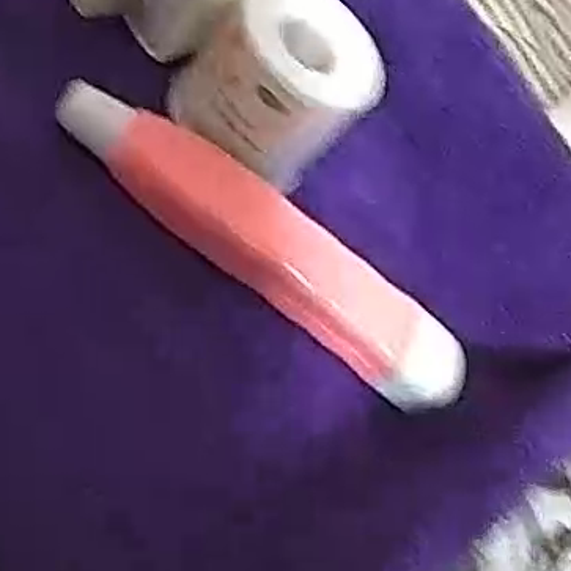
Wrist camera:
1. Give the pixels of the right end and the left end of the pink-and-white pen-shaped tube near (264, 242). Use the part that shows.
(454, 400) and (61, 97)
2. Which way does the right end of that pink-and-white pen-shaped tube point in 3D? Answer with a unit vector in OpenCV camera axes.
x=0.78, y=0.57, z=0.25
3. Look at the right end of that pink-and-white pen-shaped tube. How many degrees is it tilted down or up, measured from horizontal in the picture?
38° down
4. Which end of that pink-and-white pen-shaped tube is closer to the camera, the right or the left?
left
